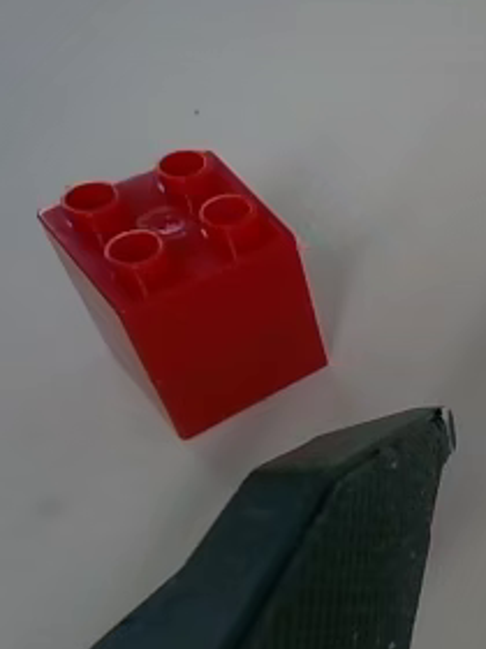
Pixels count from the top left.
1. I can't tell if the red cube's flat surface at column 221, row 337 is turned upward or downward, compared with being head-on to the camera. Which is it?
downward
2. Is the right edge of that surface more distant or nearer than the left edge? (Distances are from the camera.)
more distant
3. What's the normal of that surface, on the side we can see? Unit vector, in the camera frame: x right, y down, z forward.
[0.44, 0.60, -0.67]
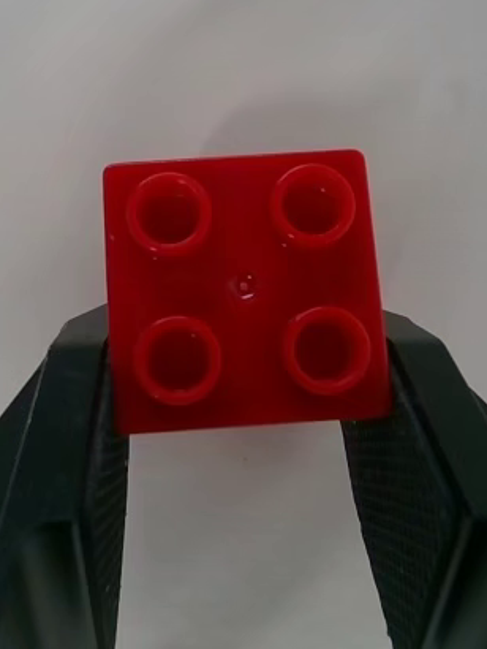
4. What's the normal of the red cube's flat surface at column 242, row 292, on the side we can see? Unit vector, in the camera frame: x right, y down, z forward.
[0.05, -0.04, -1.00]
